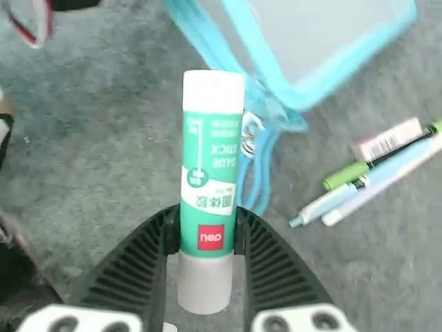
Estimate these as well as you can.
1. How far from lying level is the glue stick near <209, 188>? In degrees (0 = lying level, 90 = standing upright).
10 deg
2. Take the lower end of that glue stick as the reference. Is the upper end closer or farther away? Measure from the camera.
Closer
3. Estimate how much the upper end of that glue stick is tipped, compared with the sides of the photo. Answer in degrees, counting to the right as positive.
3
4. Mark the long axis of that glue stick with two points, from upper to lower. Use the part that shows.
<215, 70> and <202, 314>
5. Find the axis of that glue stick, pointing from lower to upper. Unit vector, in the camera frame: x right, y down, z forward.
[0.06, -0.98, -0.19]
